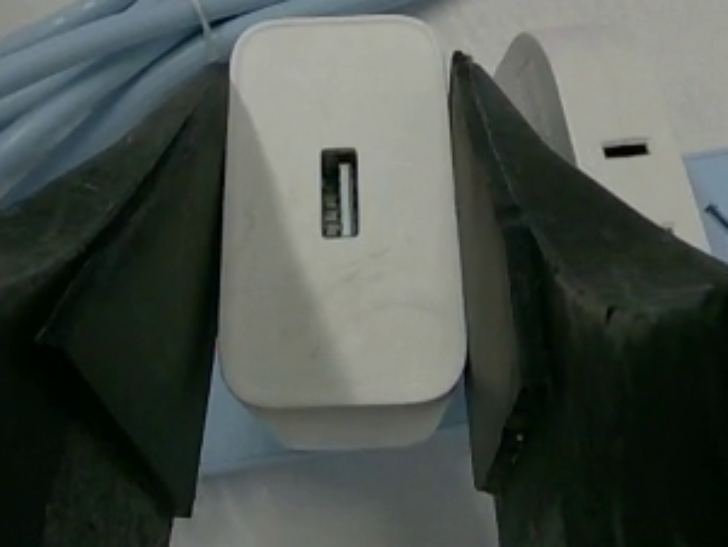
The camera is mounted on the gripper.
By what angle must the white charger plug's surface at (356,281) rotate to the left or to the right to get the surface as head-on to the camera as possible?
turn it 4° to the left

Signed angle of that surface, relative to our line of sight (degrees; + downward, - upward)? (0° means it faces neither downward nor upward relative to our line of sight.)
-11

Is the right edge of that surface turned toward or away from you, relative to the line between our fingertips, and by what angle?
5° away from me

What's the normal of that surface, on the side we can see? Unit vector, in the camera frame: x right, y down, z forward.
[0.07, -0.19, -0.98]

